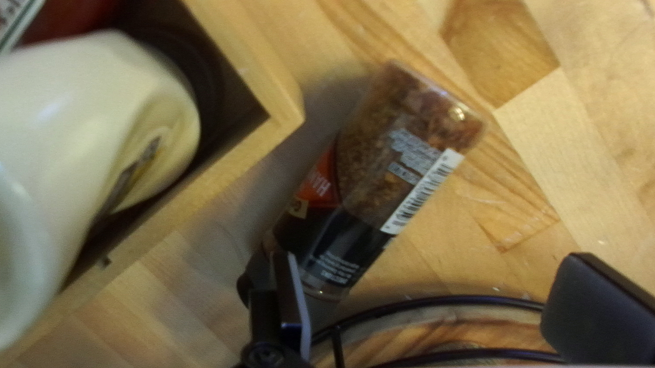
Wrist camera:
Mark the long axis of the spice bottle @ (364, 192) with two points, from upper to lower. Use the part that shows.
(446, 90) and (291, 282)
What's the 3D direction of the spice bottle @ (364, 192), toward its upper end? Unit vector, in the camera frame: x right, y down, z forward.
(0.57, -0.78, -0.25)
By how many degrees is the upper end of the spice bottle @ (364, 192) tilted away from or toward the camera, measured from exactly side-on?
14 degrees toward the camera
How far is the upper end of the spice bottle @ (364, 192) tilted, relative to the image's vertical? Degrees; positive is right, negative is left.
39
